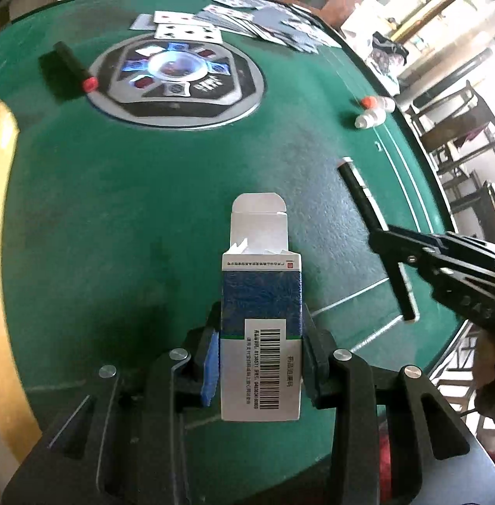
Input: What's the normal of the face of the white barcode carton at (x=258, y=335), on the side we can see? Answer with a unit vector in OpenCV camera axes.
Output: (-0.06, -0.24, -0.97)
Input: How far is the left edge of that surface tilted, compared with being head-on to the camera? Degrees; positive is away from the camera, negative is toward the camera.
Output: 1
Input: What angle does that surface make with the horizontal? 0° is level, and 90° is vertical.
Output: 24°
